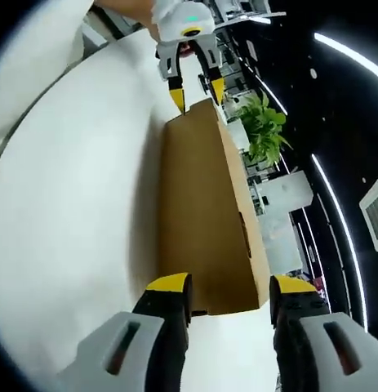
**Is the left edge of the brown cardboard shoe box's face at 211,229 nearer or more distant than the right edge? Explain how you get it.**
Normal (right, down, forward): [-0.63, -0.43, -0.65]
Result: more distant

